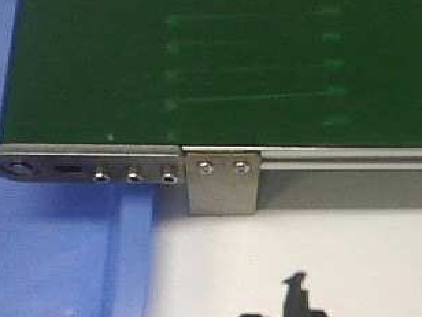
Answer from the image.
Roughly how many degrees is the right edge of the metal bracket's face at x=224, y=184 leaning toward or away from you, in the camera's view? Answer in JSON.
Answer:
{"direction": "away", "degrees": 3}
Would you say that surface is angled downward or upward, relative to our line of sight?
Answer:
Down.
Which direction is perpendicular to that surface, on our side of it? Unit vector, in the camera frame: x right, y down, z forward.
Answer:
(0.01, 0.89, -0.46)
